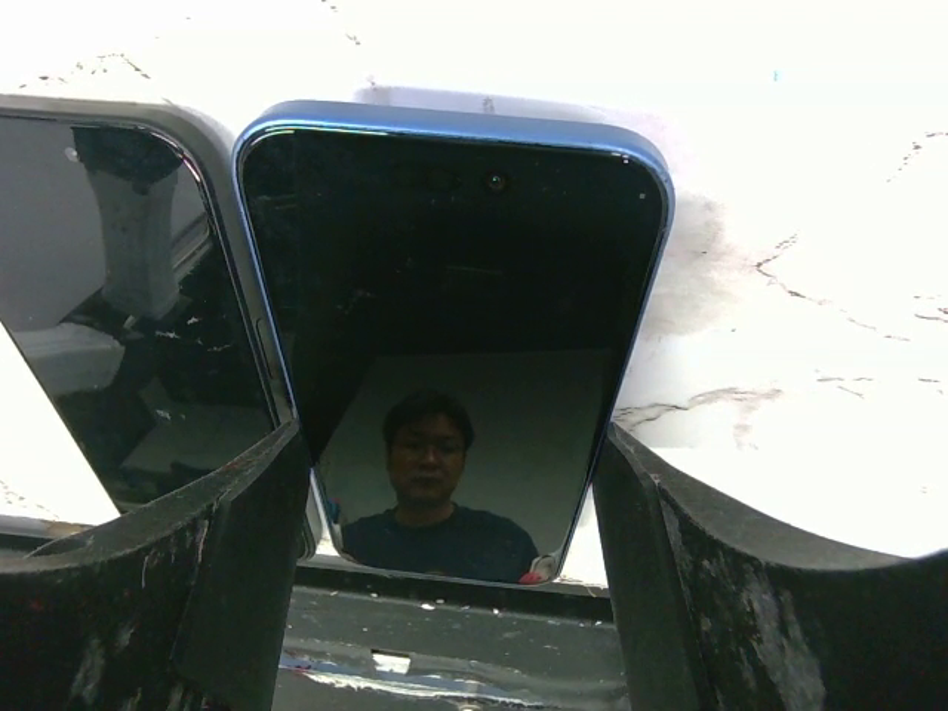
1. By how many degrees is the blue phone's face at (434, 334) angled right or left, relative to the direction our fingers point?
6 deg left
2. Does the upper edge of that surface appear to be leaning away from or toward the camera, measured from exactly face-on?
toward
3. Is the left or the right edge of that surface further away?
left
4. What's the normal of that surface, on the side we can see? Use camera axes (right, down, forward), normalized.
x=-0.10, y=0.65, z=-0.76
